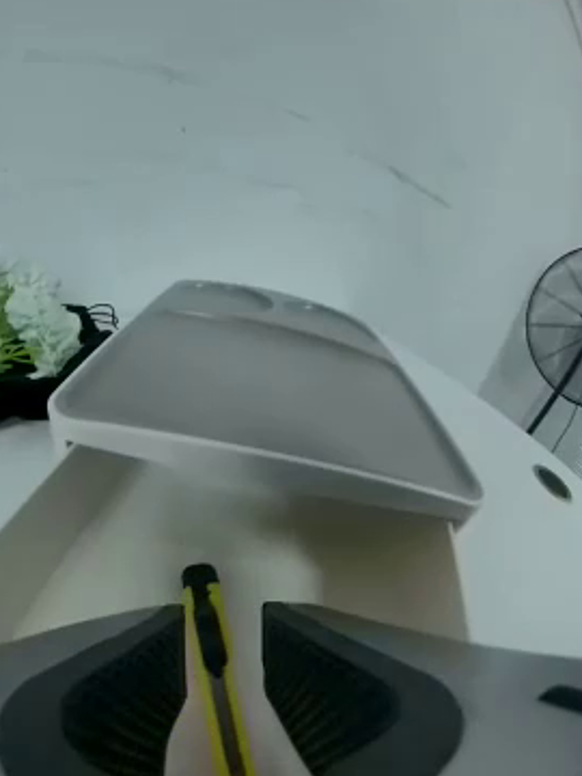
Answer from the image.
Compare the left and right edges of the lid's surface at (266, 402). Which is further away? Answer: right
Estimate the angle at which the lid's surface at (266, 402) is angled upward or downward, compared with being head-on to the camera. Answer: 58 degrees up
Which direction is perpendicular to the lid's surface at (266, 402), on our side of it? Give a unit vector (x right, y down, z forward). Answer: (0.29, -0.84, -0.46)
